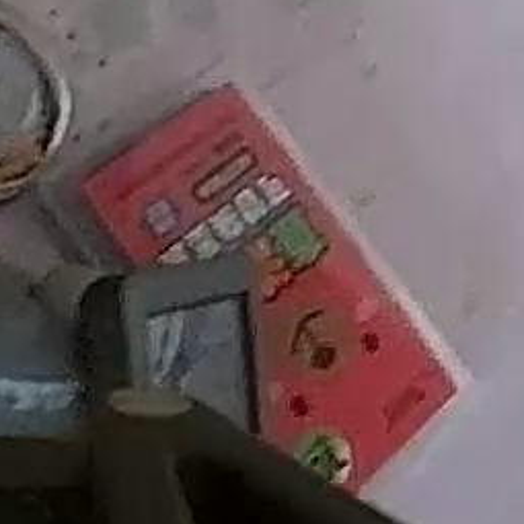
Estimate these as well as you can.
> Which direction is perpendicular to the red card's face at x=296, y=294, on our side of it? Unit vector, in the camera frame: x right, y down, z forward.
x=0.50, y=-0.41, z=-0.77
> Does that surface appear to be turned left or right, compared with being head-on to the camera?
right
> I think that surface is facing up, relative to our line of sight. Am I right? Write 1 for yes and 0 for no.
1
